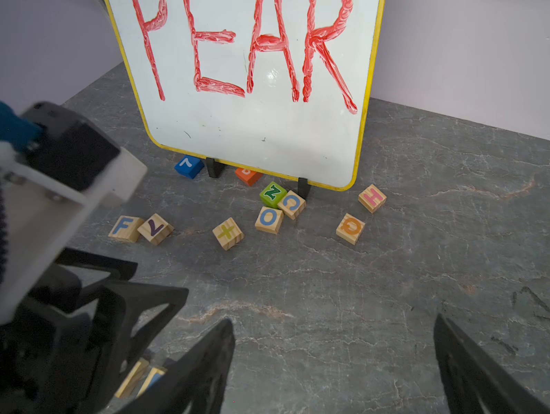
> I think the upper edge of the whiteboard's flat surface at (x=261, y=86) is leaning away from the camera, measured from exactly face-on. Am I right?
no
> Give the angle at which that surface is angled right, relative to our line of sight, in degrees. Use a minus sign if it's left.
-29
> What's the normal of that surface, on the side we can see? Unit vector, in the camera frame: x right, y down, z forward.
[-0.43, 0.52, -0.73]
